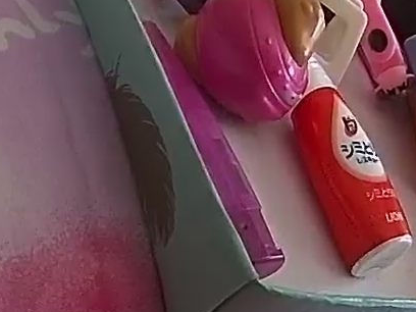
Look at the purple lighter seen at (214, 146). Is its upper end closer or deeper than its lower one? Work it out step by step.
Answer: Ends: upper (146, 23); lower (269, 275)
Axis, lower to upper (right, down, forward): x=-0.40, y=-0.78, z=0.47
Result: deeper
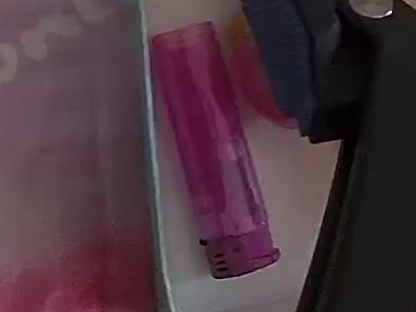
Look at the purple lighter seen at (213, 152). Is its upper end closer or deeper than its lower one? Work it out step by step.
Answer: Ends: upper (181, 27); lower (244, 274)
Axis, lower to upper (right, down, forward): x=-0.25, y=-0.96, z=-0.14
Result: closer
